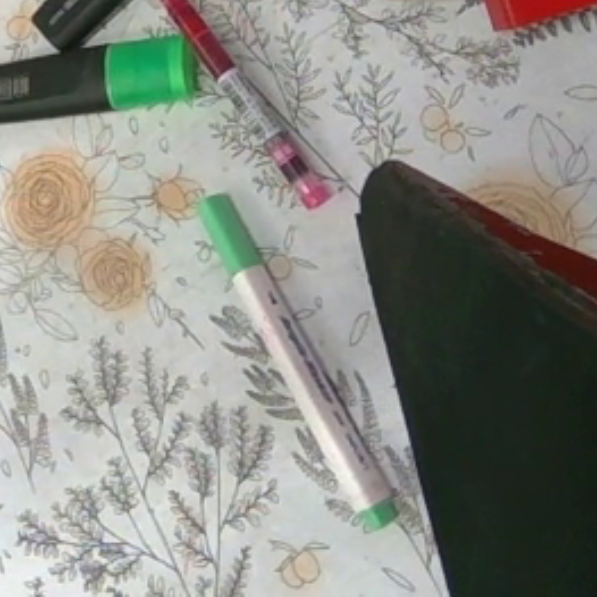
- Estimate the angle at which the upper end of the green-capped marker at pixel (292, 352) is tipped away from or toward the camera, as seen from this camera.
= 5 degrees away from the camera
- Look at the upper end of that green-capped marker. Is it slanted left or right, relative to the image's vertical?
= Left
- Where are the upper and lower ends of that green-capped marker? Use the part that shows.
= (207, 197) and (388, 524)
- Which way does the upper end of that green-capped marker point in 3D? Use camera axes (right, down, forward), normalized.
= (-0.48, -0.87, 0.13)
